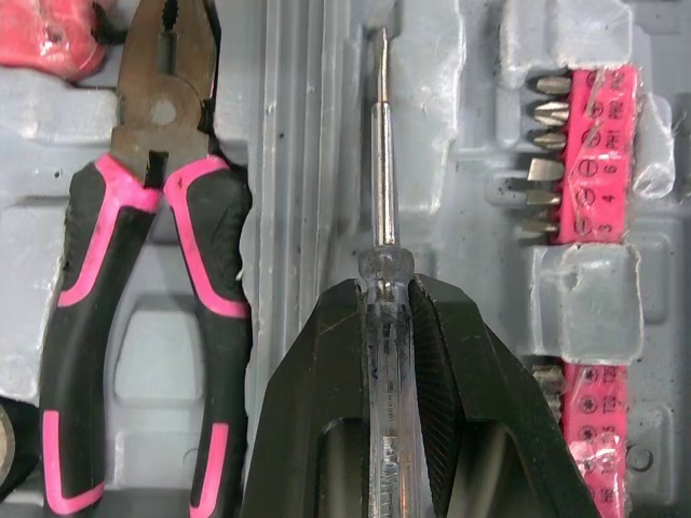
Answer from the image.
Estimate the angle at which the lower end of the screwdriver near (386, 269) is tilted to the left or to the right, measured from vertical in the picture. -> right by 2 degrees
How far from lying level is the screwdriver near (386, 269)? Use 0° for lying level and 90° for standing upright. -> 9 degrees
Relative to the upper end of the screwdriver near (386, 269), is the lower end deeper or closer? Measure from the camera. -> closer
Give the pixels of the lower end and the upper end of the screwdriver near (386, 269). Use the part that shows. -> (395, 517) and (378, 29)
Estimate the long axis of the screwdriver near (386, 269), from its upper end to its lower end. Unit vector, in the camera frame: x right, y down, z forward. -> x=0.02, y=0.98, z=-0.19
